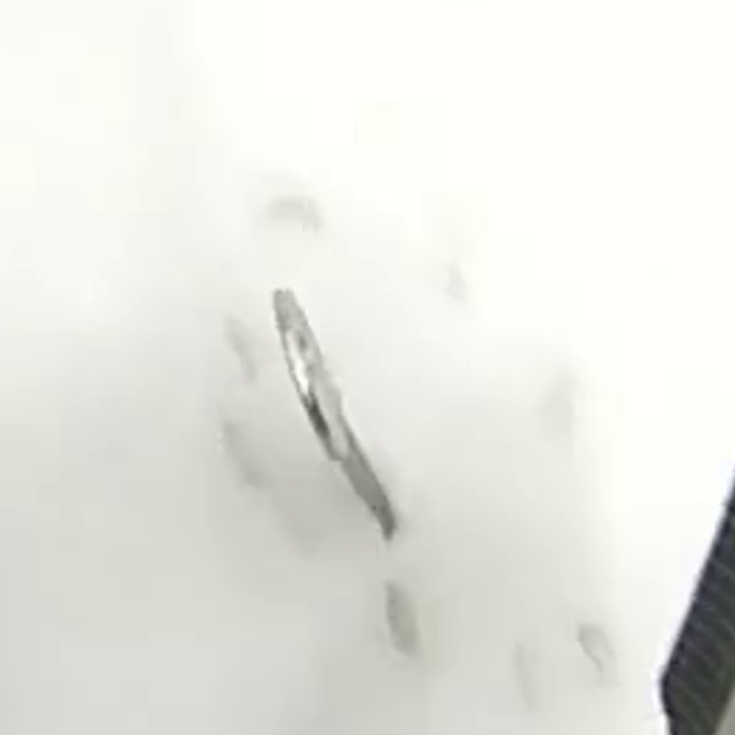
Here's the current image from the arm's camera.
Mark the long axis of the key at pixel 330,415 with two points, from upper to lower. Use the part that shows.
271,291 and 390,541
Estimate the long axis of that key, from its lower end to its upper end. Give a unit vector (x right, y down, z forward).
[-0.43, -0.90, 0.03]
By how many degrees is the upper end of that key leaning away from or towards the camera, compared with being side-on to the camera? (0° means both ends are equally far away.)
away by 1 degree
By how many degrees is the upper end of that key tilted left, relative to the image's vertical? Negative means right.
25
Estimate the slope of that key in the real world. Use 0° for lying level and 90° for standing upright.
0 degrees
